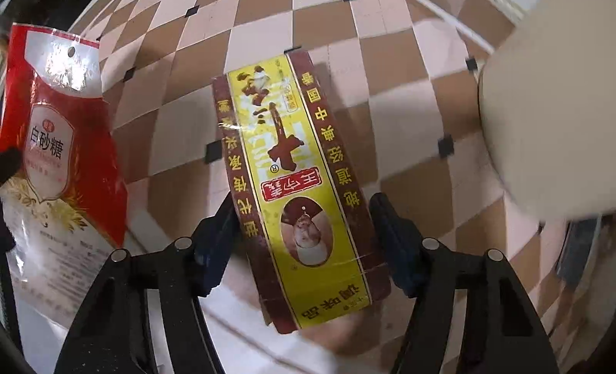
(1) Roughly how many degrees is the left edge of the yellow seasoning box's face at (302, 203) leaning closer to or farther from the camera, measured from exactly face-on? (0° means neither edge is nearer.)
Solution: farther from the camera by 3°
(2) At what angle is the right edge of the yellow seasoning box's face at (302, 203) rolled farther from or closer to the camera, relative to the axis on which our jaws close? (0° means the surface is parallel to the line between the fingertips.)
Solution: closer to the camera by 2°
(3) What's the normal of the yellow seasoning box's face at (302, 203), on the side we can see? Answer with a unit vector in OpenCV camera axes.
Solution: x=-0.02, y=-0.13, z=-0.99
